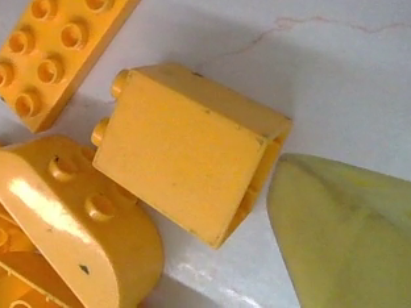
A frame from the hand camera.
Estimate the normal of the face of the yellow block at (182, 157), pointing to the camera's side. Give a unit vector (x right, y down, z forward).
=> x=-0.32, y=0.21, z=-0.92
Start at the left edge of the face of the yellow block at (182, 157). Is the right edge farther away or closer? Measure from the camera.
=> closer
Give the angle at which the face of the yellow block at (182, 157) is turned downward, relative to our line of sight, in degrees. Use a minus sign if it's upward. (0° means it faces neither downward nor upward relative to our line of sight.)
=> 13
